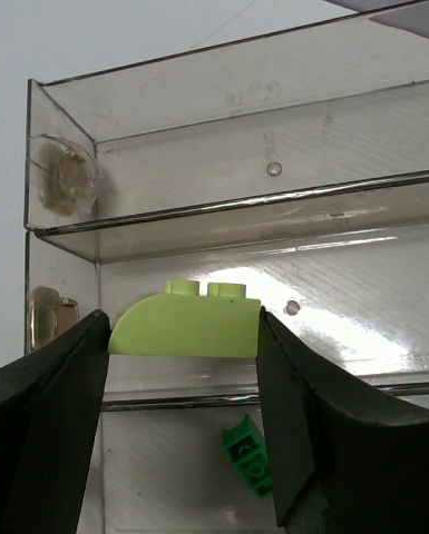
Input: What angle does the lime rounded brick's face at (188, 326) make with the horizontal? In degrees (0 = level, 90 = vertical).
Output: 26°.
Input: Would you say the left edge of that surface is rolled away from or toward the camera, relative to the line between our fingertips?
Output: Toward.
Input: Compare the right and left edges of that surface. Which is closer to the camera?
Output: Left.
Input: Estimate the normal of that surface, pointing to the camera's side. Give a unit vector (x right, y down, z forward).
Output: (0.22, -0.06, -0.97)
